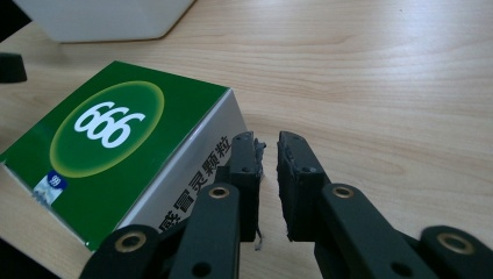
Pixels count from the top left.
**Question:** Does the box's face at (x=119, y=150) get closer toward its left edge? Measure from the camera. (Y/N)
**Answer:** N

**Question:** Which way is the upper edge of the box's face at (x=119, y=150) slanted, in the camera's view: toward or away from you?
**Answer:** Away from me

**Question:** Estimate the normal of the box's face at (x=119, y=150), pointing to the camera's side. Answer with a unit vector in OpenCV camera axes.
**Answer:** [-0.22, -0.59, -0.78]

